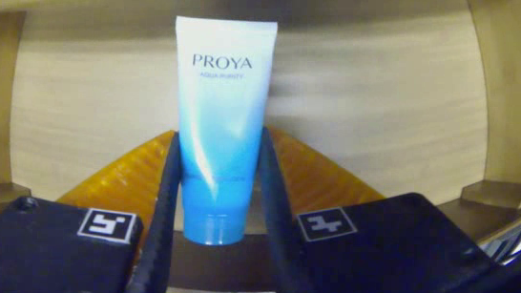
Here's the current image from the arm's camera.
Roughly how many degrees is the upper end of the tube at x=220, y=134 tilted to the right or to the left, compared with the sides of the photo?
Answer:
3° right
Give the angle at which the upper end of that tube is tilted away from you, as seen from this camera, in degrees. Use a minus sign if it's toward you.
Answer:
-28
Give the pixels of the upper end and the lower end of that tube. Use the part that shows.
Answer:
x=227, y=18 and x=213, y=245
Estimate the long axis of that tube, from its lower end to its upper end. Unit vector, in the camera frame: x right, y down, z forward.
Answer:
(0.07, -0.90, -0.42)
